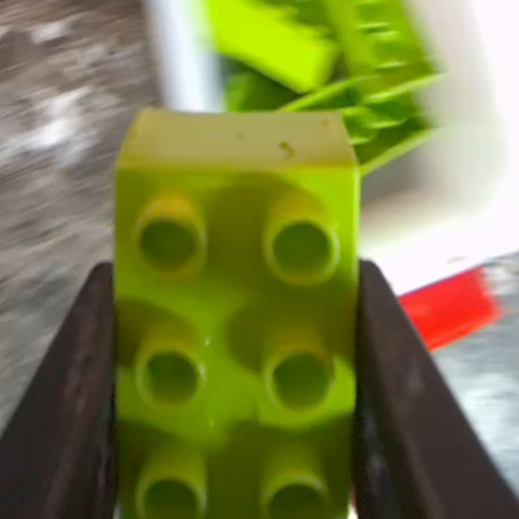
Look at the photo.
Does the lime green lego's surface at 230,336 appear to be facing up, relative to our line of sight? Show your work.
Normal (right, down, forward): [0.03, 0.50, -0.86]
Result: No.
